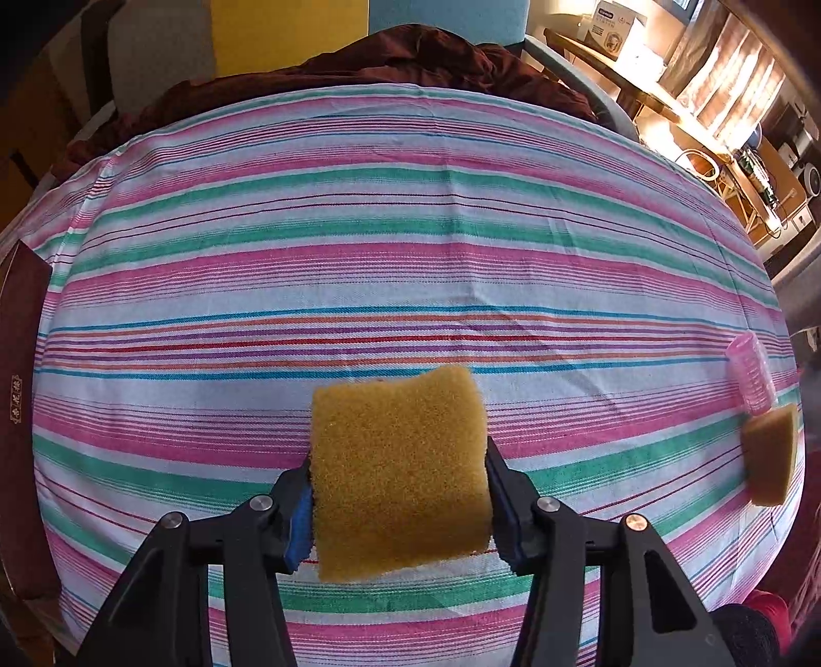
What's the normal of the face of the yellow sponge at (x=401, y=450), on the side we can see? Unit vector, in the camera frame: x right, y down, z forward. (0.00, -0.50, -0.87)
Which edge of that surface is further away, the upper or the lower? Upper.
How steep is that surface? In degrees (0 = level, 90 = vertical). 9°.
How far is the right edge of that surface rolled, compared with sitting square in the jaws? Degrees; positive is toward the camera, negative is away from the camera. 1
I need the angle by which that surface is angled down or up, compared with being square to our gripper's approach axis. 40° up.
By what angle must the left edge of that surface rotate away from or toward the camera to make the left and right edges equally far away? Turn it 2° toward the camera.
